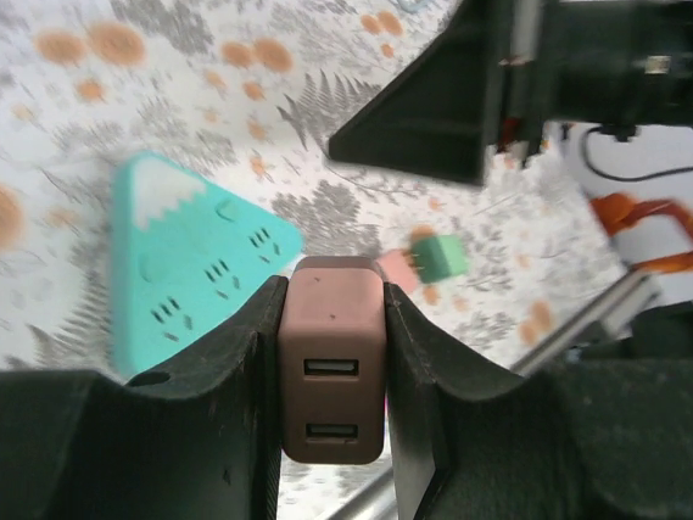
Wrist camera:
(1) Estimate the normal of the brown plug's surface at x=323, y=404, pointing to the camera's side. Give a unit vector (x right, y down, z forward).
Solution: (0.01, 0.32, -0.95)
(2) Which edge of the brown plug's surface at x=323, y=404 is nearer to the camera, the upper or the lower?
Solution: Upper.
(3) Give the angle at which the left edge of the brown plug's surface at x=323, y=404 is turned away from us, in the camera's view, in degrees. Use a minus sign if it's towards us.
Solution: 3
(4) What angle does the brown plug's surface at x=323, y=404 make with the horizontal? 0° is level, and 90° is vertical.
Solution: 52 degrees.
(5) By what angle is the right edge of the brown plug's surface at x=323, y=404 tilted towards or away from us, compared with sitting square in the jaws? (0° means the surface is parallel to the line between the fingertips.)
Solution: 0 degrees.
